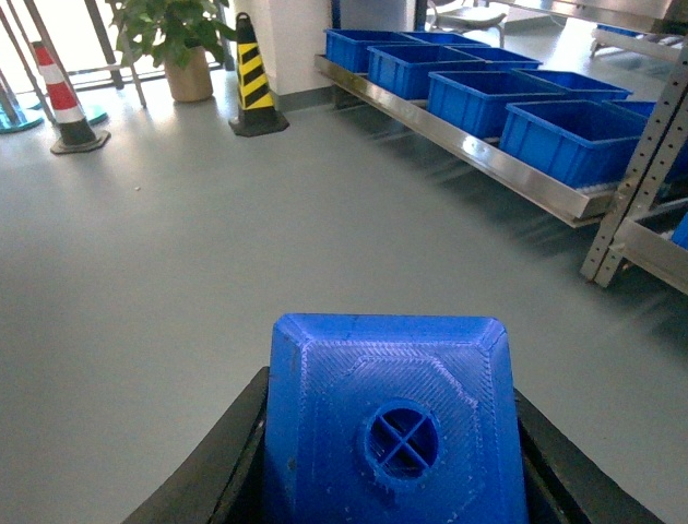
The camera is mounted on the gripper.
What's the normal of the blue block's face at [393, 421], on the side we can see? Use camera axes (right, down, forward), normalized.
x=0.02, y=-0.28, z=-0.96

